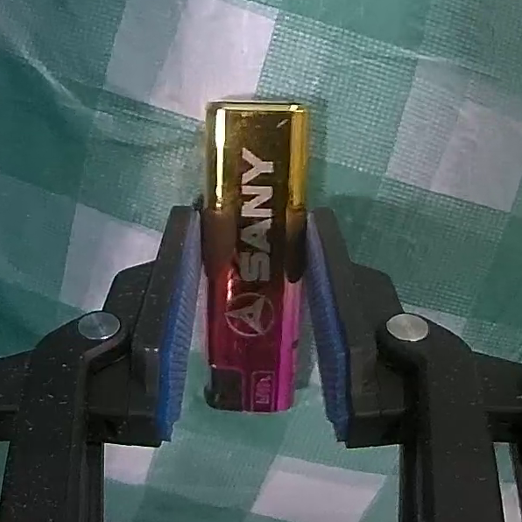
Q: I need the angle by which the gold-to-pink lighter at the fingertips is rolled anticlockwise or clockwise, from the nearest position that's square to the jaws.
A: clockwise by 1°
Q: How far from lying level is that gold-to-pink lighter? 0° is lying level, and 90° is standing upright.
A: 0°
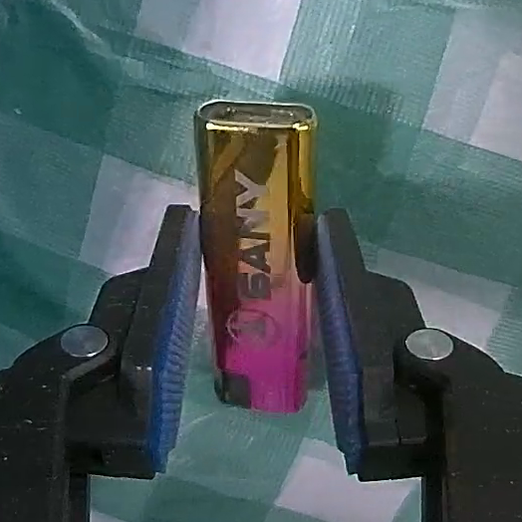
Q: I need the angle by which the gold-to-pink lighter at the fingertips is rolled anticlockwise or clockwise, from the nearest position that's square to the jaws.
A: anticlockwise by 4°
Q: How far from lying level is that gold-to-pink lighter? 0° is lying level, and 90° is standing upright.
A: 9°
